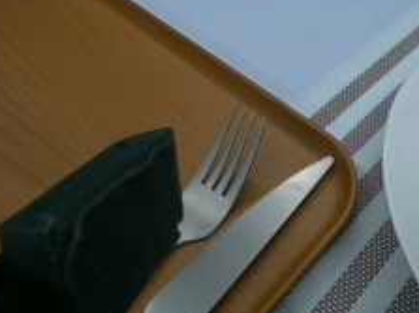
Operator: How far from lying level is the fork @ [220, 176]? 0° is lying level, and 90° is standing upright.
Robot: 10 degrees
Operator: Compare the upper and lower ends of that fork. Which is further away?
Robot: Upper
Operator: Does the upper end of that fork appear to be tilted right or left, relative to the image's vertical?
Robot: Right
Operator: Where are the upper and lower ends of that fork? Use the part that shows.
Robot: [253, 111] and [185, 247]
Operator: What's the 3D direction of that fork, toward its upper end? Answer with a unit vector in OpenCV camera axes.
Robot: x=0.42, y=-0.85, z=0.33
